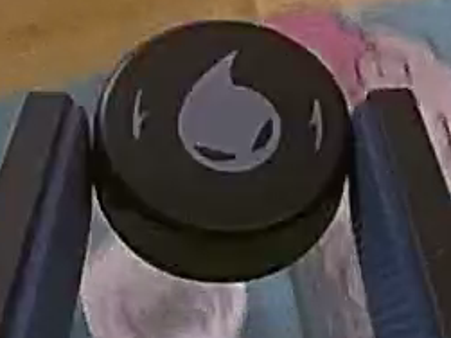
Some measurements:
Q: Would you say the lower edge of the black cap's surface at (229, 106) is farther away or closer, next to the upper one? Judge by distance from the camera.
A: Closer
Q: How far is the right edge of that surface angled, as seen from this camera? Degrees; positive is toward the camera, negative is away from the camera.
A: -2
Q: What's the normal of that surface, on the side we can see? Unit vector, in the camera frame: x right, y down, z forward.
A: (0.03, -0.49, -0.87)
